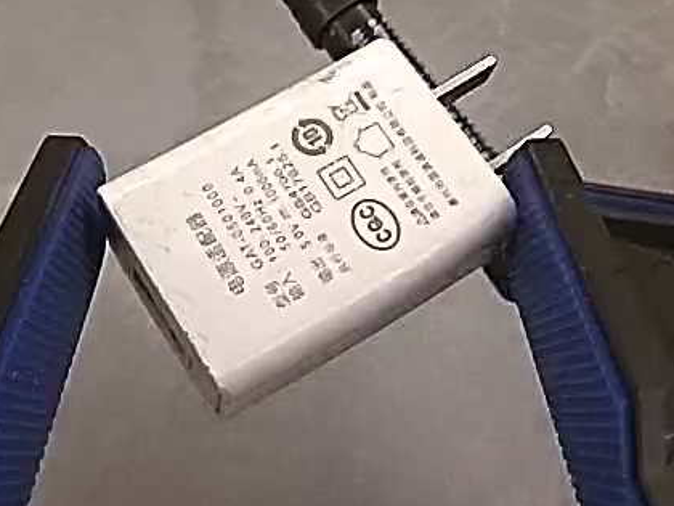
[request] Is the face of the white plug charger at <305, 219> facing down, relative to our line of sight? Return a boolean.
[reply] False
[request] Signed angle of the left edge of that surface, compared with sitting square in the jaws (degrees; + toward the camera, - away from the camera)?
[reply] 2
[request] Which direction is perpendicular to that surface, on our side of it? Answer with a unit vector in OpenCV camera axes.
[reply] x=0.08, y=-0.32, z=-0.94
